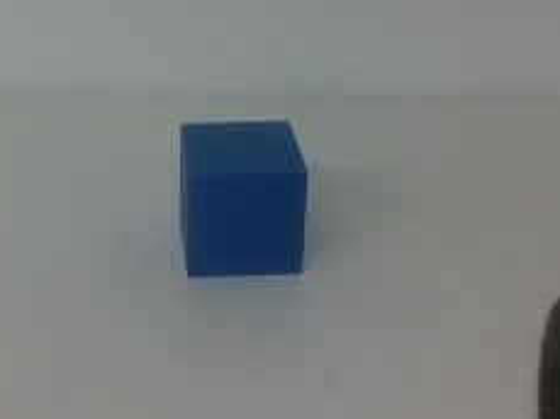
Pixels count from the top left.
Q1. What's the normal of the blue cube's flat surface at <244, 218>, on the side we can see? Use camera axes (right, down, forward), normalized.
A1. (0.17, 0.60, -0.78)

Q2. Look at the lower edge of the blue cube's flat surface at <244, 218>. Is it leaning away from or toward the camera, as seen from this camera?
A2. Away.

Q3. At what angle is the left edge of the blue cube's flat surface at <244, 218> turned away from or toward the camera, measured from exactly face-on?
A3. 11° toward.

